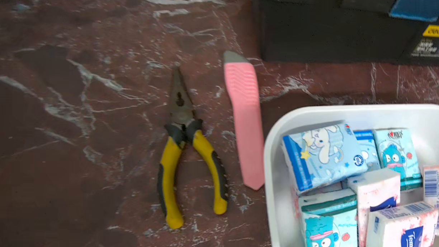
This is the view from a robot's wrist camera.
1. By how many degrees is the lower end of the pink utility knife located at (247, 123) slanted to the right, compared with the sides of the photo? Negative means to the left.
8
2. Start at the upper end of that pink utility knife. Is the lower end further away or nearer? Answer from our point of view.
nearer
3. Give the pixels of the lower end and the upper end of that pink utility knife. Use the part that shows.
(256, 190) and (237, 51)
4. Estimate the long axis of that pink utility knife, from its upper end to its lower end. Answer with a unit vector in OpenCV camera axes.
x=0.07, y=0.92, z=-0.39
